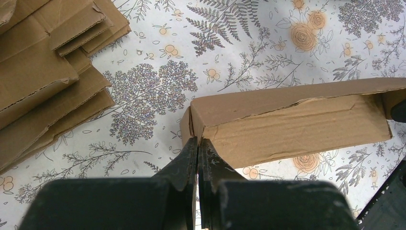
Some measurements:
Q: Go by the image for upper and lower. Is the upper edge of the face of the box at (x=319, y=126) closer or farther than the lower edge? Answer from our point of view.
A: closer
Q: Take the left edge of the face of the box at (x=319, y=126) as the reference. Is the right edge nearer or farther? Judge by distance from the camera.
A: farther
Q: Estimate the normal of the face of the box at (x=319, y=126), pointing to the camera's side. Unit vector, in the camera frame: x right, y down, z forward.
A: x=0.14, y=0.07, z=-0.99
